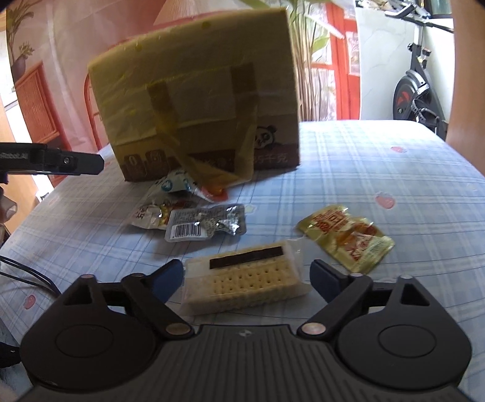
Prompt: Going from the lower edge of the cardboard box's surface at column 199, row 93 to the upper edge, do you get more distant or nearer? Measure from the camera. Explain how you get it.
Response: Normal (right, down, forward): [-0.11, 0.62, -0.77]
Result: nearer

